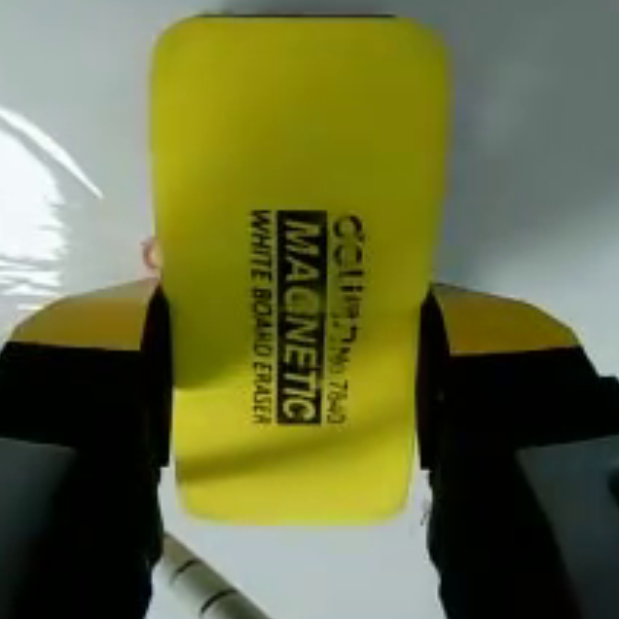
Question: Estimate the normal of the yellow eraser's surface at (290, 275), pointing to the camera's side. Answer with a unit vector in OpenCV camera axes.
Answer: (0.00, 0.45, -0.89)

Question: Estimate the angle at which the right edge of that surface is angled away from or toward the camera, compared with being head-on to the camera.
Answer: 2 deg toward.

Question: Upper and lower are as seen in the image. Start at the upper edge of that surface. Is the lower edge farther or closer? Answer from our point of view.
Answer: Farther.

